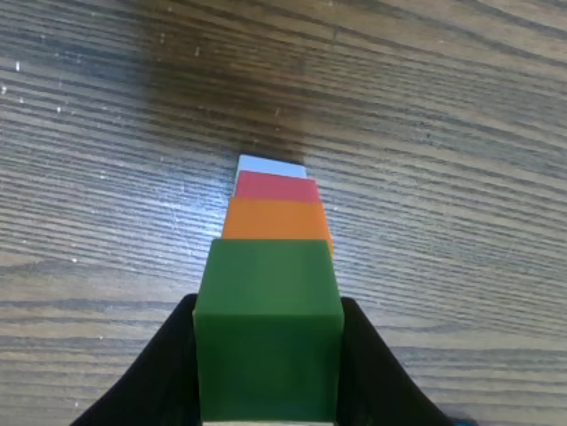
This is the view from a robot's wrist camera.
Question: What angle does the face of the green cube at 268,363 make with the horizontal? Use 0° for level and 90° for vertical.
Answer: 8°

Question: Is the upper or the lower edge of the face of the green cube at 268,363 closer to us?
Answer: Upper

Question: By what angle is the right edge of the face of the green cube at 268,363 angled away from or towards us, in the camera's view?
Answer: 0°

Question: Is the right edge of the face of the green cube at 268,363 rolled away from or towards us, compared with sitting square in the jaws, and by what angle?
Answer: 0°

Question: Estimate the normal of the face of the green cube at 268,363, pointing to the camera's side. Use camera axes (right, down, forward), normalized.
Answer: x=0.03, y=0.29, z=-0.96

